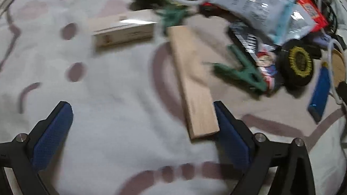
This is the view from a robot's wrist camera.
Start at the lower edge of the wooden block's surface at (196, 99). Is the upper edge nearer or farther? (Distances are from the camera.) farther
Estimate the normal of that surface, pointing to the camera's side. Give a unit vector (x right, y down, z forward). (0.05, -0.39, -0.92)
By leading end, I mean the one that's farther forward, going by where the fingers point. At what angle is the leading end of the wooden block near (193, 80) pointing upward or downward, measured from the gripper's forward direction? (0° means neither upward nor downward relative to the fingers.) 38° upward
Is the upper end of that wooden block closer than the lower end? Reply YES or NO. NO
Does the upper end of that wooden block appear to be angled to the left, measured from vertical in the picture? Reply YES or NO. YES
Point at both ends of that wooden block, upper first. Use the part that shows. (177, 25) and (205, 136)
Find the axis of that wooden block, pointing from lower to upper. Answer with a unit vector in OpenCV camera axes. (-0.16, -0.92, 0.36)
